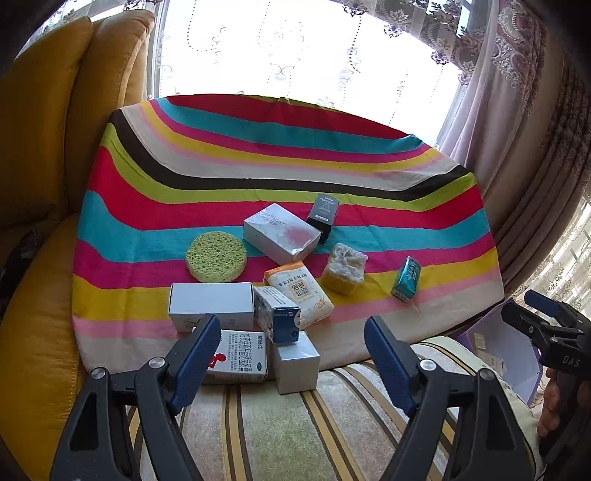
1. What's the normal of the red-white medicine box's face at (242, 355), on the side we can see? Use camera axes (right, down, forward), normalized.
[0.22, -0.72, -0.66]
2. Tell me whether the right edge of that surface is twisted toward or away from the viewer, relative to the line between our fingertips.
away
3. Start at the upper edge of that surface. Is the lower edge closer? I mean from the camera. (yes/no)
yes
